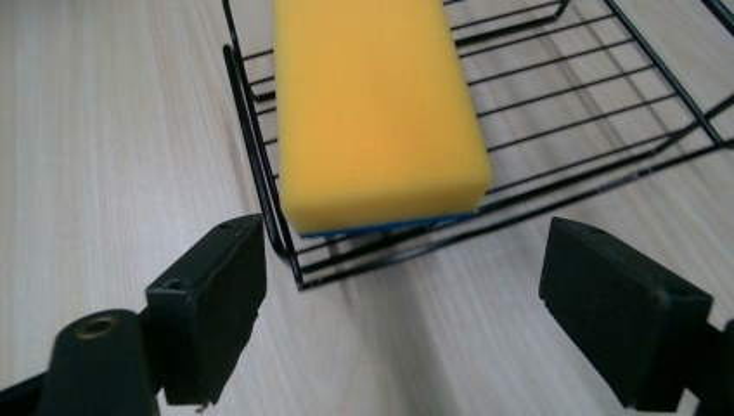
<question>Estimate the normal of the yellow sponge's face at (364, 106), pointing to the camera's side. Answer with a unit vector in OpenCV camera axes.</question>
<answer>[-0.01, -0.38, -0.93]</answer>
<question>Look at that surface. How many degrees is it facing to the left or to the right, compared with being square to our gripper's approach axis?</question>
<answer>Left by 2 degrees</answer>
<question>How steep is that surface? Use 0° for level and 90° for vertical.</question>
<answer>0 degrees</answer>
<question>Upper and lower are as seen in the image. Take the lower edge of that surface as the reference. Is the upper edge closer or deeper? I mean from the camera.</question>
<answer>Deeper</answer>
